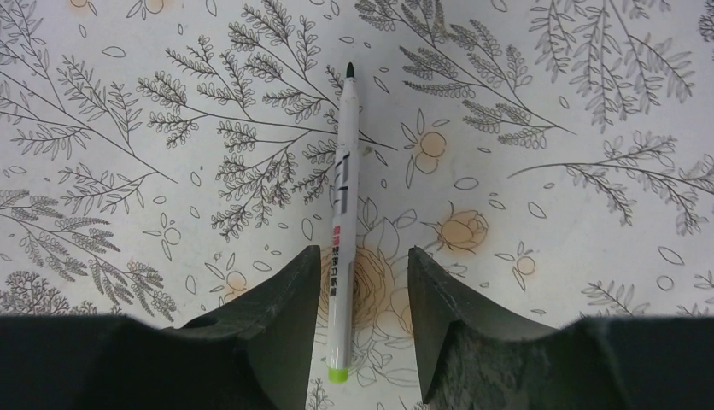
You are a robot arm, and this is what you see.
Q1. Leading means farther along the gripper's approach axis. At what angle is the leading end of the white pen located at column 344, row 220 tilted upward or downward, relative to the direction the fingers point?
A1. Upward by 39°.

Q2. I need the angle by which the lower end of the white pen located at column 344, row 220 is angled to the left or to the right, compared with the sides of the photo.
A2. To the left by 3°.

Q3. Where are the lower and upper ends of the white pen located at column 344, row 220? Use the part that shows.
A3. column 337, row 382 and column 351, row 62

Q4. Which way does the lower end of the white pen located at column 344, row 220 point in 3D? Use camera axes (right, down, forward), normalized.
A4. (-0.04, 1.00, -0.01)

